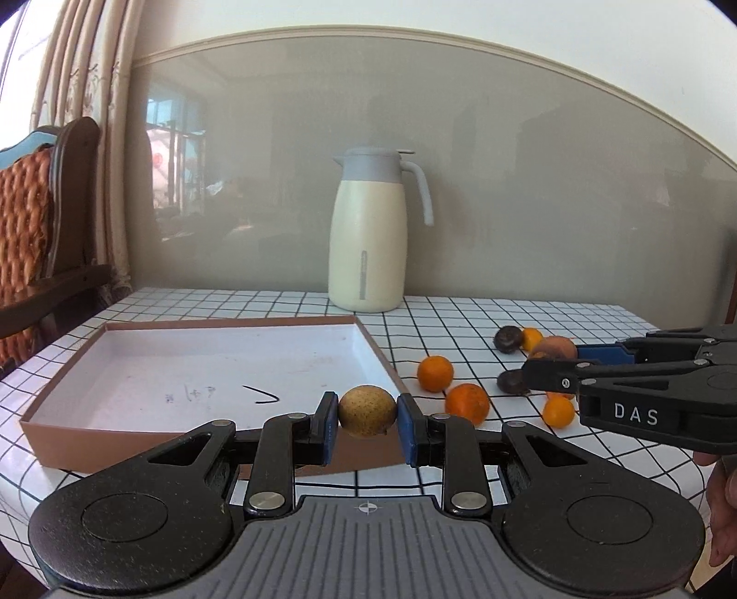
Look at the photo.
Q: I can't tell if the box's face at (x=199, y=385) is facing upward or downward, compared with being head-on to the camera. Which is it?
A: Up
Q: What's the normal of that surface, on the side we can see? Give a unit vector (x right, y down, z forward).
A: x=0.07, y=-0.94, z=-0.32
